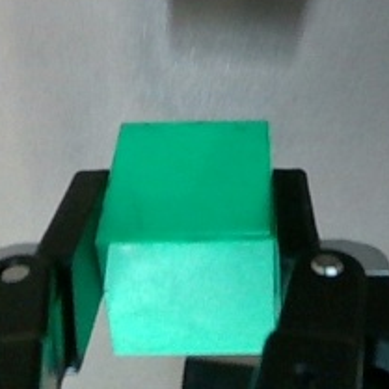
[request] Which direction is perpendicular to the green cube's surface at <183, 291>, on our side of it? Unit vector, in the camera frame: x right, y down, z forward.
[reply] x=-0.08, y=0.68, z=-0.73
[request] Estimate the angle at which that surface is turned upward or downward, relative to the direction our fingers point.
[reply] down by 17°
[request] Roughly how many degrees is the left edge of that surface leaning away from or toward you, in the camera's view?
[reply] away by 8°
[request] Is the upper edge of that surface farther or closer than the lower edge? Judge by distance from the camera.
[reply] closer
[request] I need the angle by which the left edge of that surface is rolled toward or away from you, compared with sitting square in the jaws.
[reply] away by 3°
